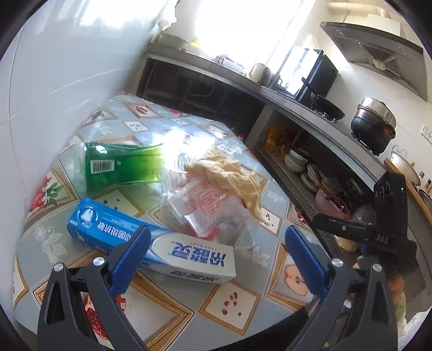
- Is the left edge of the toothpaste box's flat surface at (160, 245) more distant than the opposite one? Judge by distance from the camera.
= no
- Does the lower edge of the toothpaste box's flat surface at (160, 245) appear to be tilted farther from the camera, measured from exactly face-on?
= no
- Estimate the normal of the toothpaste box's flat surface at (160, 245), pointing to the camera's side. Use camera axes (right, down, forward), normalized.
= [0.43, -0.75, -0.50]
